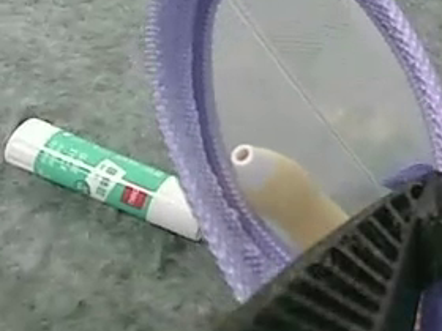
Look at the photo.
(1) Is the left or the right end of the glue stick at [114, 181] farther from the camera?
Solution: the left end
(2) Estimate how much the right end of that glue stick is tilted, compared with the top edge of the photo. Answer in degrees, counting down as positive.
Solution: 25
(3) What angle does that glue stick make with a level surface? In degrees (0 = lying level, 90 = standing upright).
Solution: 4°
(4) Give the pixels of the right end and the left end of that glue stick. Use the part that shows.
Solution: [210, 224] and [11, 133]
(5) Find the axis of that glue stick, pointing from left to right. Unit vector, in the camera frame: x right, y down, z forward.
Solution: (0.87, 0.45, -0.19)
